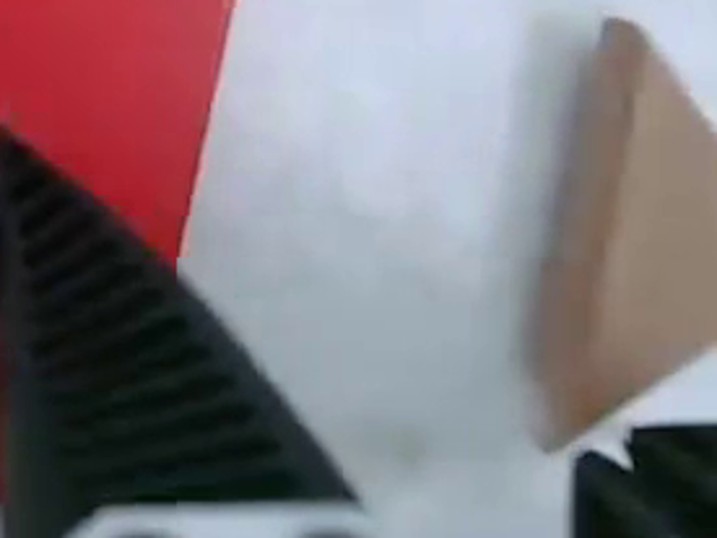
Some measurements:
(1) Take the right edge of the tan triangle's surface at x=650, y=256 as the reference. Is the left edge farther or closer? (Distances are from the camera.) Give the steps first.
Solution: Normal (right, down, forward): x=0.26, y=0.46, z=-0.85
Result: Closer
